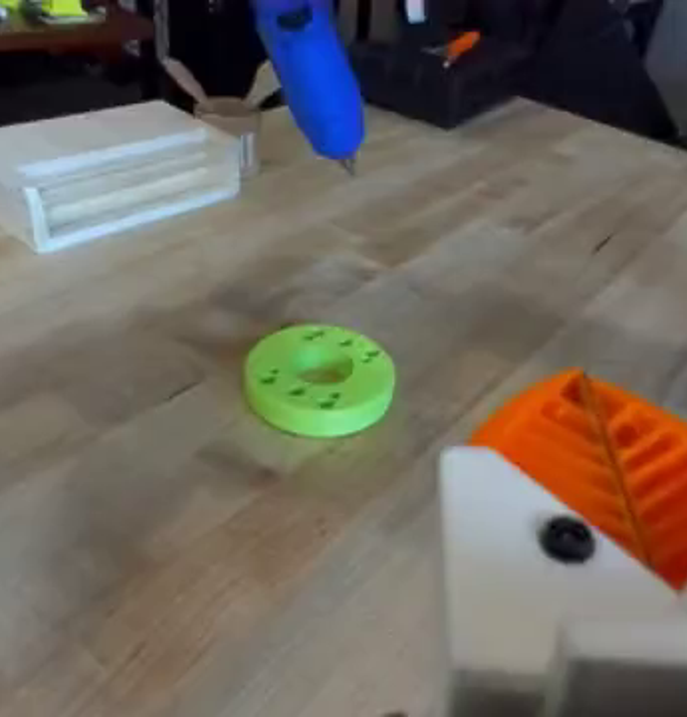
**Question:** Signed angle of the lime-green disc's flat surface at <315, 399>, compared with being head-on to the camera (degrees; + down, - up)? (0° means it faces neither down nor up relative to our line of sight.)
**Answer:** -50

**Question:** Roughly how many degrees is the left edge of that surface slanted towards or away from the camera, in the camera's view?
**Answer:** 3 degrees towards.

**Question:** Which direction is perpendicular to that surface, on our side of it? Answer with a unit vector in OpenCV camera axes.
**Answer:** [0.06, -0.80, -0.59]

